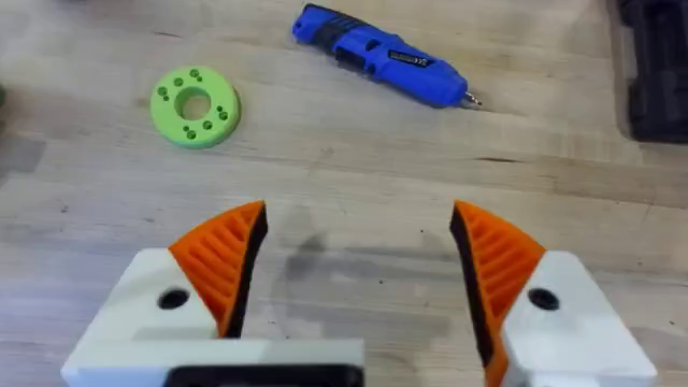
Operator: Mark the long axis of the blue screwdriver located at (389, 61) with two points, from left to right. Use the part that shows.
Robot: (296, 14) and (479, 107)
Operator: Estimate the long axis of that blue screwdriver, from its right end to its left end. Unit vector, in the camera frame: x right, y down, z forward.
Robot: x=-0.89, y=-0.46, z=0.01
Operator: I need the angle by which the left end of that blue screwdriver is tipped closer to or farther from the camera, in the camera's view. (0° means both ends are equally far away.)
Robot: Farther from the camera by 4 degrees.
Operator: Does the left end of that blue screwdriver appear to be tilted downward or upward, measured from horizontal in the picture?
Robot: Upward.
